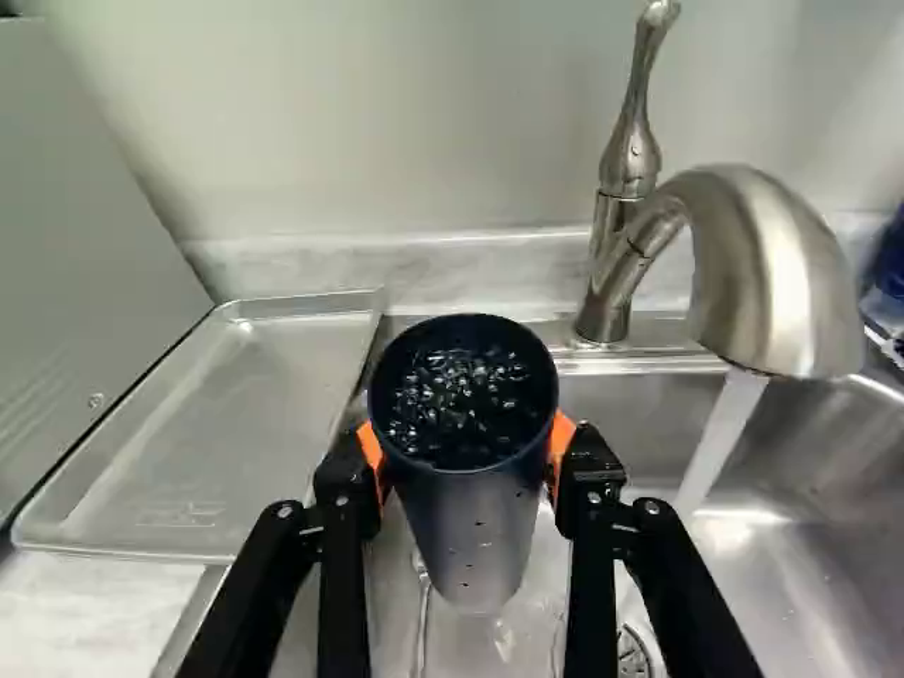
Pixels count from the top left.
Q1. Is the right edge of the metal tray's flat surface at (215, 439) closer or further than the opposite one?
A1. closer

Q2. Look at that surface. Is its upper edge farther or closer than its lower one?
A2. farther

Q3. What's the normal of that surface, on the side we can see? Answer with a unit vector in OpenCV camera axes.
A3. [-0.13, -0.78, -0.61]

